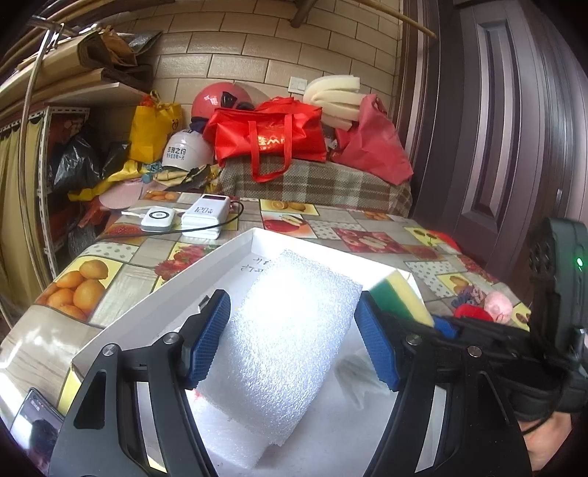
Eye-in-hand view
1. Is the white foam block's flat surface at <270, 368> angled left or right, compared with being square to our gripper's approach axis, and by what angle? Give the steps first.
Normal (right, down, forward): (-0.02, -0.40, -0.91)
Fingers: (-0.02, -0.26, 0.97)
Result: left by 4°
